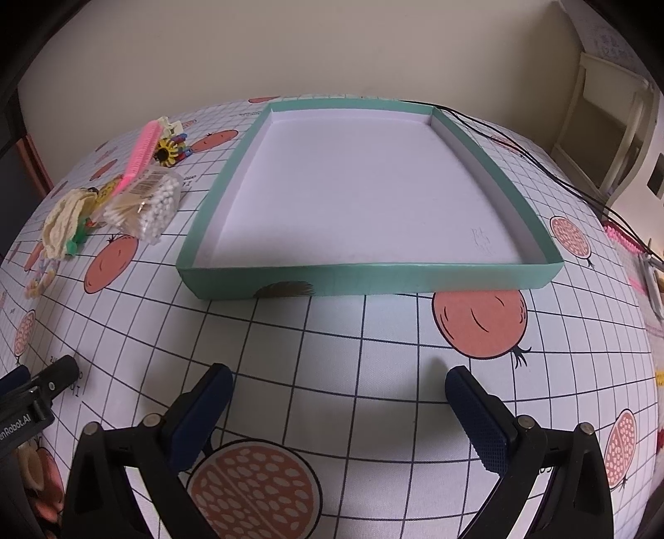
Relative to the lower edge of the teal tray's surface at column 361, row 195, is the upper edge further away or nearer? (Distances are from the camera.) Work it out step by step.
Normal (right, down, forward): [-0.01, -0.60, -0.80]
Result: further away
